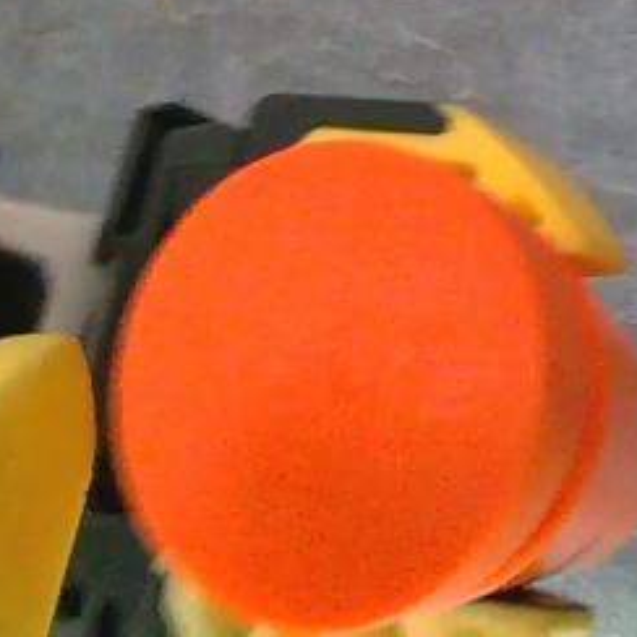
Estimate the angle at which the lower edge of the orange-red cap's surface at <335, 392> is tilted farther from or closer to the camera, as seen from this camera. closer to the camera by 5°
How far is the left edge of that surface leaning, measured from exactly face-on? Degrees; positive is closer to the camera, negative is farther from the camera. -19
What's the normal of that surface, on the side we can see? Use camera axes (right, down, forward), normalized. [-0.35, -0.15, -0.93]
